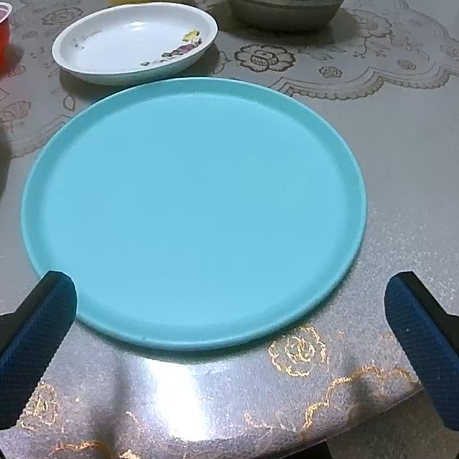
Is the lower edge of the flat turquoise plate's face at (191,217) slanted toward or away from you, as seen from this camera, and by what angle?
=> toward me by 36°
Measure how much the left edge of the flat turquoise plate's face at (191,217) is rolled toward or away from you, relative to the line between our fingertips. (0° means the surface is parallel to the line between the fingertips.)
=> toward me by 1°
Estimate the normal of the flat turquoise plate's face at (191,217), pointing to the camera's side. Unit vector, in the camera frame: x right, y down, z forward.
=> x=0.01, y=-0.57, z=-0.82
